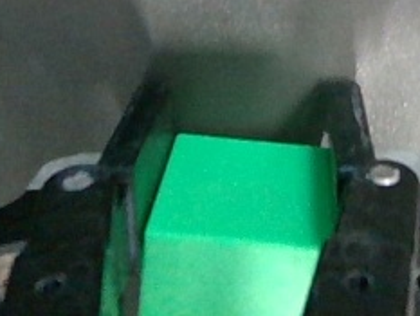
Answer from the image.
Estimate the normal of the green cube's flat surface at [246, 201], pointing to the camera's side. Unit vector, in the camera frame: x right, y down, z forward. [-0.03, -0.82, -0.58]
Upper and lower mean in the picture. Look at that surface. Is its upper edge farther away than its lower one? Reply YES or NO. YES
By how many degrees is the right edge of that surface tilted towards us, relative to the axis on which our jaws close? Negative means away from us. -2
